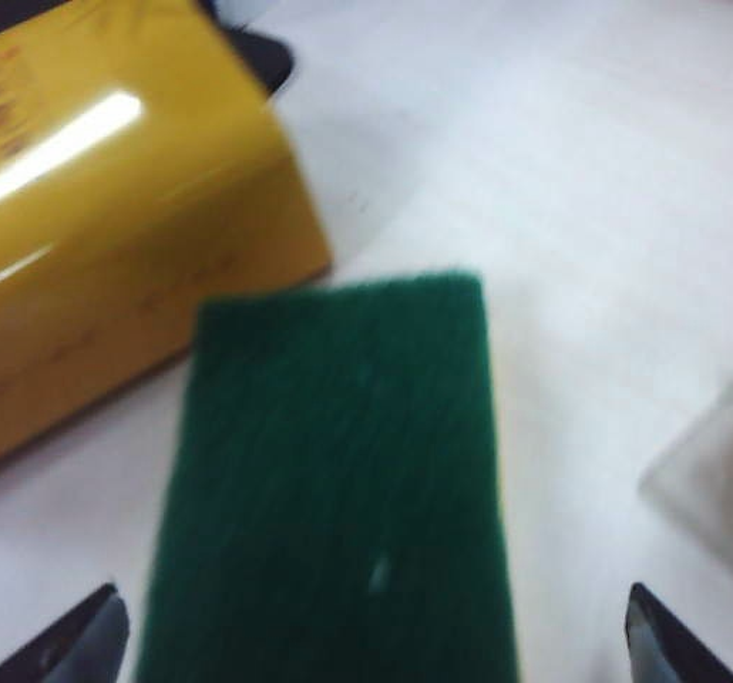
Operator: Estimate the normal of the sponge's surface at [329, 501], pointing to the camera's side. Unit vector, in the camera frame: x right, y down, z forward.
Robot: (-0.24, -0.49, -0.84)
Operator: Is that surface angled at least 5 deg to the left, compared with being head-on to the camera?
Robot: Yes
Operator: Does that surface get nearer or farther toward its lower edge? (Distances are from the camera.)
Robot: Nearer
